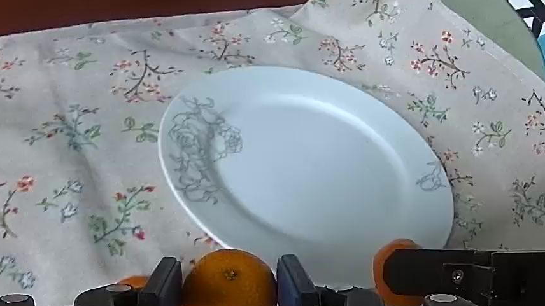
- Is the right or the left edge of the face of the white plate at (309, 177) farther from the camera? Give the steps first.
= Normal (right, down, forward): [0.25, -0.71, -0.66]
Result: the right edge
